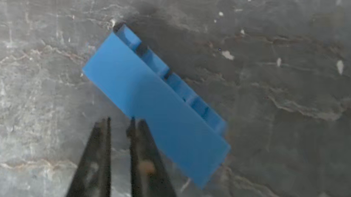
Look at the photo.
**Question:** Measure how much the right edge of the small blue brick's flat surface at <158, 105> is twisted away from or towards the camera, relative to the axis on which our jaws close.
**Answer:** towards by 7°

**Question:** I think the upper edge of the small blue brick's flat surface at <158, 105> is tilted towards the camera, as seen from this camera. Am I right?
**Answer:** yes

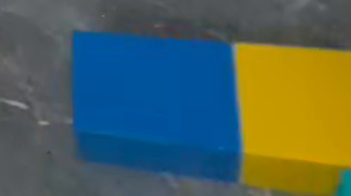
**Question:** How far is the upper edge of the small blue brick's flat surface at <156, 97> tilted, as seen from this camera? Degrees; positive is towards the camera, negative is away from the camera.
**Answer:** -22

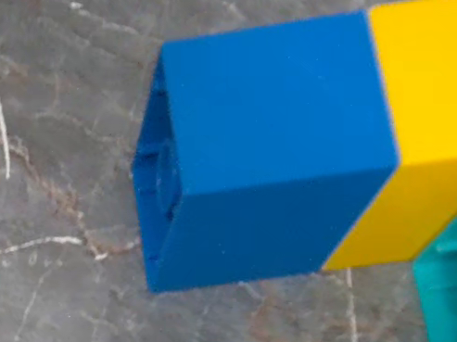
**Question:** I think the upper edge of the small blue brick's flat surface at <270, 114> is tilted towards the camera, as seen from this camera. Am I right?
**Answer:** no

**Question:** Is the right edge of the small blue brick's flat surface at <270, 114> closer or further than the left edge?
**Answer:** further

